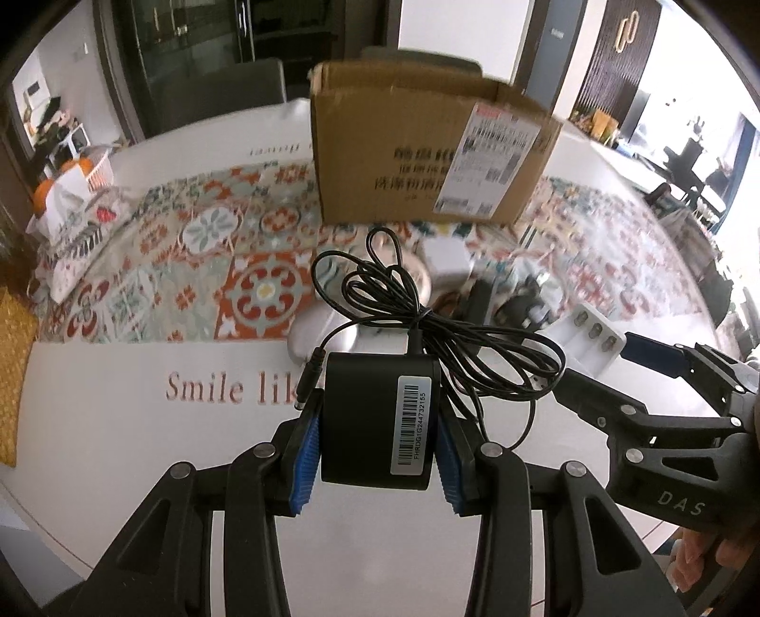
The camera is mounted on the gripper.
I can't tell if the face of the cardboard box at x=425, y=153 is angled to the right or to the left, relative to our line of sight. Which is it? Right.
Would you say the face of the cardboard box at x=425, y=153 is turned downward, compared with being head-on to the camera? Yes.
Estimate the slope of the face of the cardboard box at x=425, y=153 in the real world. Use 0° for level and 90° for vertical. 89°.
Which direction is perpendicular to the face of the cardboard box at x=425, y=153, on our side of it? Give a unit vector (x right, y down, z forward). x=0.11, y=0.87, z=-0.49
